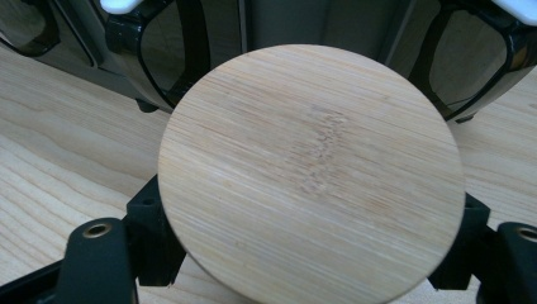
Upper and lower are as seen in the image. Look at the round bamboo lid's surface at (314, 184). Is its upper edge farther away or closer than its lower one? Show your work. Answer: Normal (right, down, forward): x=-0.02, y=-0.38, z=-0.92
Result: farther away
